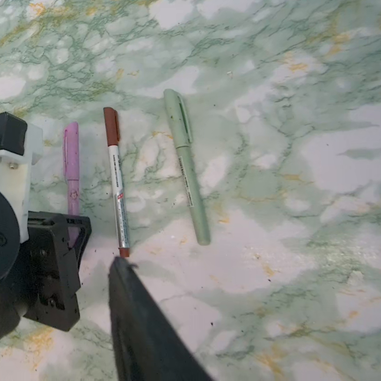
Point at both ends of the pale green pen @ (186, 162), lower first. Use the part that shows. (204, 245) and (171, 88)
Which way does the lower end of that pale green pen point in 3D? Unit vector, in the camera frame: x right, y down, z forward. (0.15, 0.98, -0.12)
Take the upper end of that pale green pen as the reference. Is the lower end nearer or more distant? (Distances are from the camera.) Nearer.
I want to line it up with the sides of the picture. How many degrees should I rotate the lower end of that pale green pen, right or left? Turn it left by 12°.
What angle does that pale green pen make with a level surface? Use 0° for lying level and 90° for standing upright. 1°.
